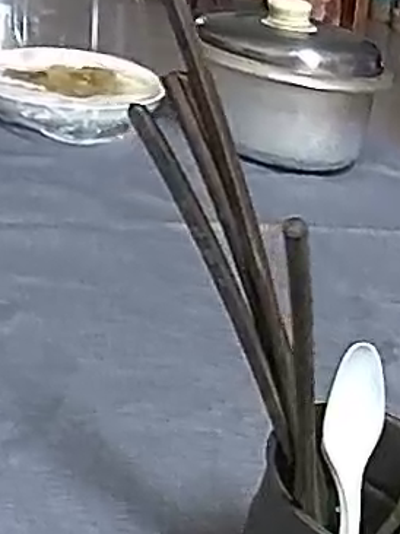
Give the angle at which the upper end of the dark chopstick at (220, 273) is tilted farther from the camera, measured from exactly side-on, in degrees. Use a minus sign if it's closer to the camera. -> -11
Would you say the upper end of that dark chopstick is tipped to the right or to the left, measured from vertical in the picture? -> Left
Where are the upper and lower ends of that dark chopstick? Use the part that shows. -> (136, 104) and (291, 448)
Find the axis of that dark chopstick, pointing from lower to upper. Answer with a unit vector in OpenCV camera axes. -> x=-0.42, y=-0.89, z=-0.17
